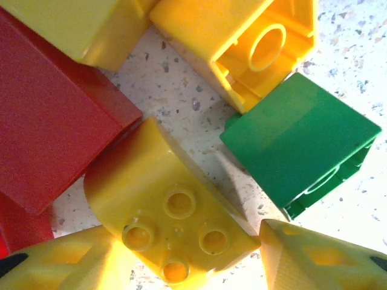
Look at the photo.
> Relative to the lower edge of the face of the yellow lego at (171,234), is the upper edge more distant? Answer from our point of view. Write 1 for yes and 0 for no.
0
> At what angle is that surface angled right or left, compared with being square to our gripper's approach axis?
right by 10 degrees
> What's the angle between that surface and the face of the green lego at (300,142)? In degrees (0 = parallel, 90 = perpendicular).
49 degrees
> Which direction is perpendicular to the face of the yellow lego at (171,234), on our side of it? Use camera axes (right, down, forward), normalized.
[0.15, 0.24, -0.96]
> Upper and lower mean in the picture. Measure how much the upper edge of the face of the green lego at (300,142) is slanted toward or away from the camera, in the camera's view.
away by 22 degrees
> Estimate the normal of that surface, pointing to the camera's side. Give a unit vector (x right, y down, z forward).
[-0.39, -0.37, -0.84]
